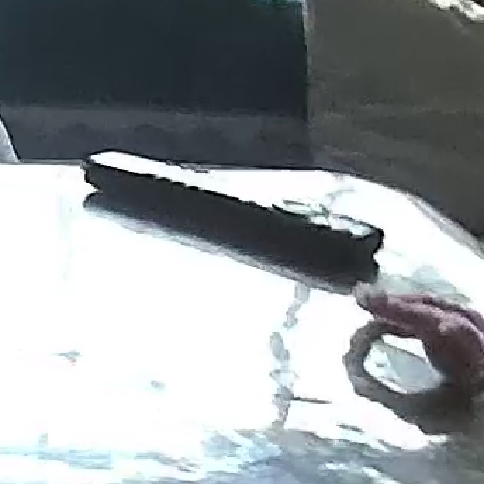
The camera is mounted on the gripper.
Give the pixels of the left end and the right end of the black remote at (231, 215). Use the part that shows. (83, 167) and (376, 269)
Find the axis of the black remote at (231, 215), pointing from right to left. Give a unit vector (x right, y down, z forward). x=-0.83, y=-0.30, z=0.47
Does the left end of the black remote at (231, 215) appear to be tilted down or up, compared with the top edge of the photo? up
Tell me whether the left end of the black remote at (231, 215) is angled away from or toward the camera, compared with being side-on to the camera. away
